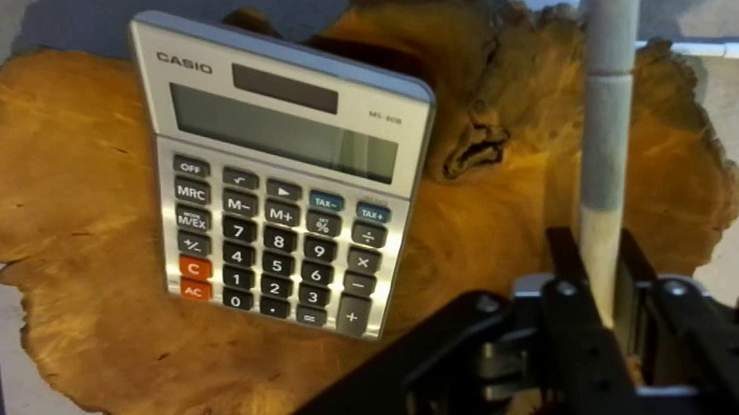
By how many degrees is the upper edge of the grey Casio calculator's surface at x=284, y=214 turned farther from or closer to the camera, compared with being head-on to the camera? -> 37° closer to the camera.
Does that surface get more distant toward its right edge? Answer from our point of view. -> No.
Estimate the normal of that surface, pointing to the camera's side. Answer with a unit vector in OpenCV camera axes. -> [-0.24, 0.56, -0.79]
